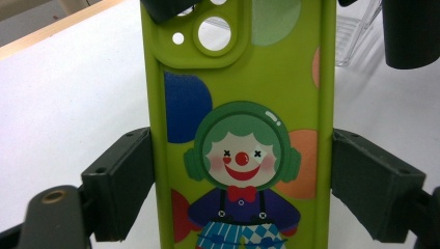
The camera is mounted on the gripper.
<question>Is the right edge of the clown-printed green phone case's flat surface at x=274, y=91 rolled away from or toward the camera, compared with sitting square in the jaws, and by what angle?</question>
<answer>toward by 2 deg</answer>
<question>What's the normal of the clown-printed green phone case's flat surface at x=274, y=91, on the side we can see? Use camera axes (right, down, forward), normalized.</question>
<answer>(-0.04, 0.09, -0.99)</answer>
